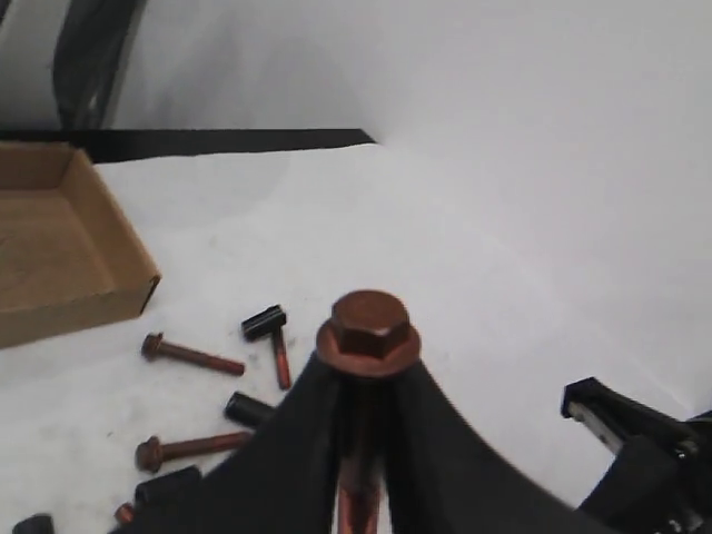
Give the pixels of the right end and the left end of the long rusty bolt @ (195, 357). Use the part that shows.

(244, 370) and (143, 343)

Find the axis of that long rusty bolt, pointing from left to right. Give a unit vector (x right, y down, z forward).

[0.84, 0.33, 0.43]

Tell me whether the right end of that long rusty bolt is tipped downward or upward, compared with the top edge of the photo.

down

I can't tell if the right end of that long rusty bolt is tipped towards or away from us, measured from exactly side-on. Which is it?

away

